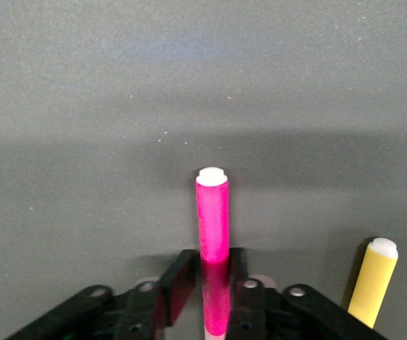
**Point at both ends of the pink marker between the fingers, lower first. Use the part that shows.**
x=218, y=339 and x=210, y=167

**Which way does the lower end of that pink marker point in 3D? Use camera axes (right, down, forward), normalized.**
(0.05, 0.95, 0.31)

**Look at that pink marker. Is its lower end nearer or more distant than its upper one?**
More distant.

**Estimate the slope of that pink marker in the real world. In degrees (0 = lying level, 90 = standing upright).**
2°.

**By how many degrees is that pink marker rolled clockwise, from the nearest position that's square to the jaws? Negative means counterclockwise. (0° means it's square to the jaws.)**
0

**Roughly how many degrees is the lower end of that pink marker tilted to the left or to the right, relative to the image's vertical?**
To the right by 3°.

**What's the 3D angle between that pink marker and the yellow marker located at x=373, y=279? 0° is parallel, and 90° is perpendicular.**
7°.

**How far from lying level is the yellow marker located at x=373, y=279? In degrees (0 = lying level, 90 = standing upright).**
1°.

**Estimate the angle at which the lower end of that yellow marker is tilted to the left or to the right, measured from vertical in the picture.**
To the left by 17°.

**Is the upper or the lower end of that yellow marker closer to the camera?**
The upper end.

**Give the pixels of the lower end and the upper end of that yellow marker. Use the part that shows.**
x=360, y=322 and x=386, y=239

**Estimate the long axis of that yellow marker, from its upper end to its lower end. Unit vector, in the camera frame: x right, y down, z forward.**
(-0.07, 0.95, 0.29)

